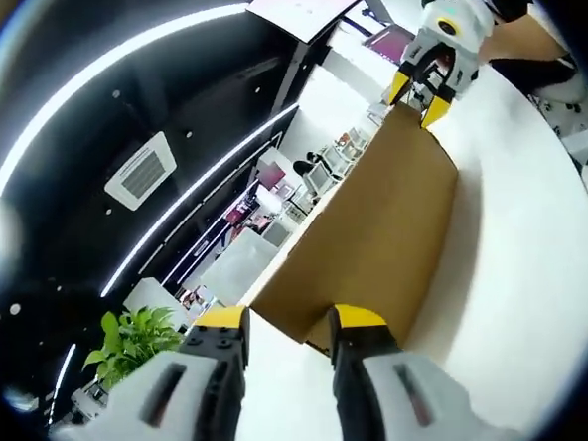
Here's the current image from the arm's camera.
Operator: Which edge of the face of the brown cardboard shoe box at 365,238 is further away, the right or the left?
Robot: right
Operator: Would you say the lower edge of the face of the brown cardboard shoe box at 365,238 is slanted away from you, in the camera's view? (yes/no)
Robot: no
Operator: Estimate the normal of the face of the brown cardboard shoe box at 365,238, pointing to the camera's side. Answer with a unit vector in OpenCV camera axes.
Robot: x=0.34, y=-0.21, z=-0.92
